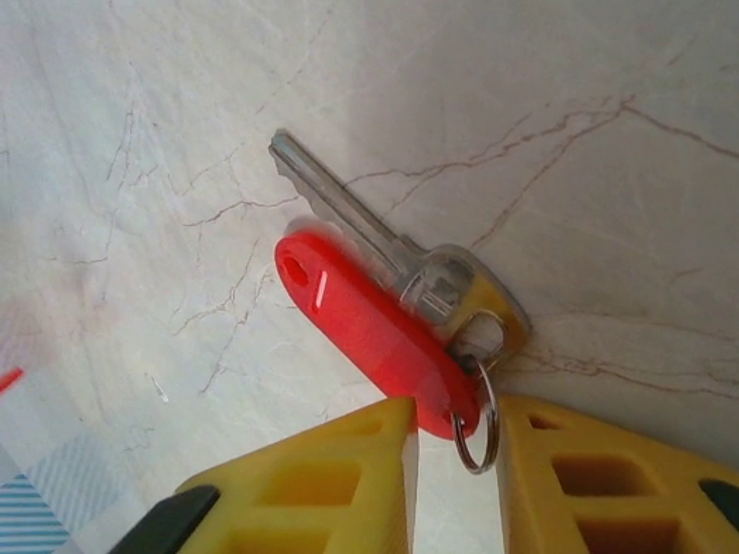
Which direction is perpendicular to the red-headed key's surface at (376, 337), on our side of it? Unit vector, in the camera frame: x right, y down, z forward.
(-0.68, 0.46, -0.57)
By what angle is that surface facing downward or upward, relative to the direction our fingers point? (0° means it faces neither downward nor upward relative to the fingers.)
Downward by 2 deg.
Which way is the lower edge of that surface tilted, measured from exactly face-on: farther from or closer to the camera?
Farther from the camera.
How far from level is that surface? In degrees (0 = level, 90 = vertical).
3 deg.
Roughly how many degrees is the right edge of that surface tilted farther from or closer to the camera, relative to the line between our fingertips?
Closer to the camera by 36 deg.
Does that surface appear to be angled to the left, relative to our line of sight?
Yes.
